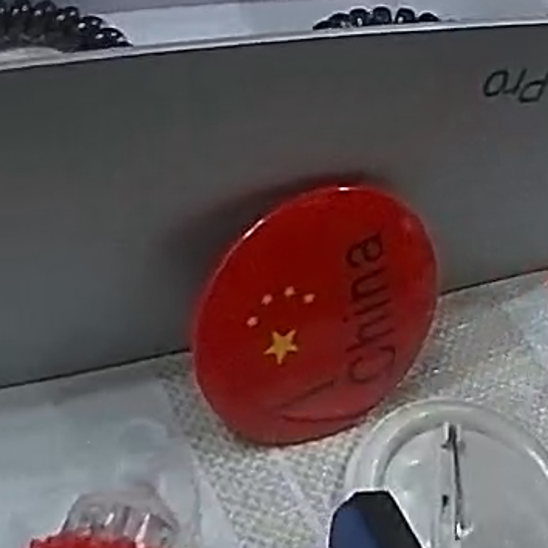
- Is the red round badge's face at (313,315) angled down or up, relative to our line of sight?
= down
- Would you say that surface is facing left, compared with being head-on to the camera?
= no
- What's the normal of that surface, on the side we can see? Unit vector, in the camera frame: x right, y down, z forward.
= [0.44, 0.39, -0.81]
